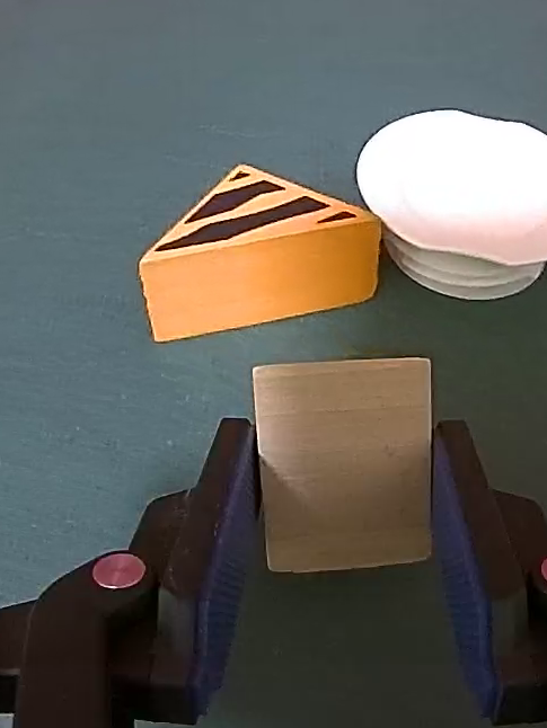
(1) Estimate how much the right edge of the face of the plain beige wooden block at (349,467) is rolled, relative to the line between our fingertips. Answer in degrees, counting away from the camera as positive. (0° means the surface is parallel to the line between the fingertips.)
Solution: 1
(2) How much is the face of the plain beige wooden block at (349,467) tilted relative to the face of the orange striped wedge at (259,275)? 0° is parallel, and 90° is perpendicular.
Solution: 43°.
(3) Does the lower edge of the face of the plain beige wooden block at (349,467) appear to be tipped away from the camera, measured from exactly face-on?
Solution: Yes.
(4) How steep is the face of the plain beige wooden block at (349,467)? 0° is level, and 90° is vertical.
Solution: 48°.
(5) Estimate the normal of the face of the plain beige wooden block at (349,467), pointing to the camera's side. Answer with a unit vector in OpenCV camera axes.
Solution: x=-0.06, y=0.20, z=-0.98
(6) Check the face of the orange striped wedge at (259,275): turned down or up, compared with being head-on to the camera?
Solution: Down.
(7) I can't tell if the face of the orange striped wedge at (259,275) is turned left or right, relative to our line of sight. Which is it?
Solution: Right.
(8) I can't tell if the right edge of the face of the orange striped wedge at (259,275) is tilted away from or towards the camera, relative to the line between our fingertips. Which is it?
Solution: Away.
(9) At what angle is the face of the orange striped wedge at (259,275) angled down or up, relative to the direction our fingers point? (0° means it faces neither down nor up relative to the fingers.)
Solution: 28° down.
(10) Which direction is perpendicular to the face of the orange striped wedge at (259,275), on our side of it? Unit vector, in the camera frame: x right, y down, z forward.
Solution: x=0.23, y=0.76, z=-0.60
